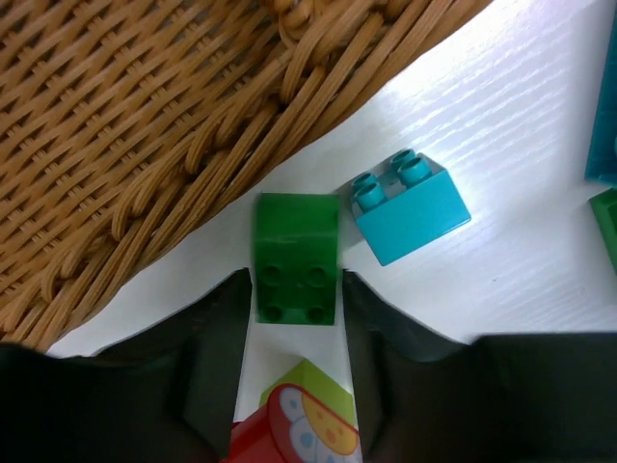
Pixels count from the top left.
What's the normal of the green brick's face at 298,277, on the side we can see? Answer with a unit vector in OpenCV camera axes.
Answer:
(-0.04, 0.37, -0.93)
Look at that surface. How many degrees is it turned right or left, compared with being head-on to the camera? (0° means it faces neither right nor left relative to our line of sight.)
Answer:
4 degrees left
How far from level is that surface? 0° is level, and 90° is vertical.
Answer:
2 degrees
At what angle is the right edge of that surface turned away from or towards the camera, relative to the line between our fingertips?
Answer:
2 degrees towards
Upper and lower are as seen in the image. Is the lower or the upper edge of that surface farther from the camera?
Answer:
lower
